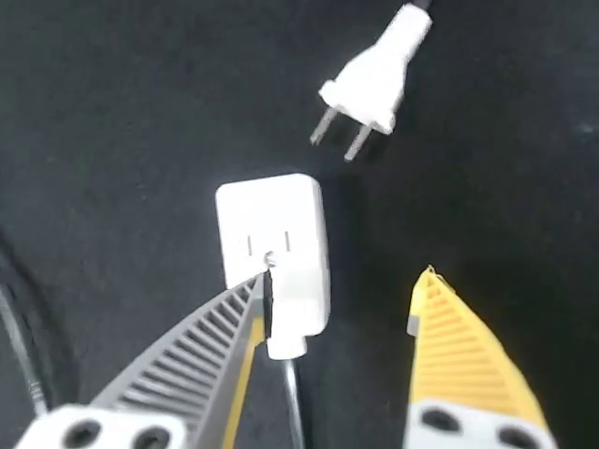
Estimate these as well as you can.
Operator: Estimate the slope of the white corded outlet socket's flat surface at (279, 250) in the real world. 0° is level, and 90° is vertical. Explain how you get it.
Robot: Normal (right, down, forward): x=-0.20, y=-0.02, z=-0.98
Up: x=-0.16, y=0.00, z=-0.99
Result: 3°
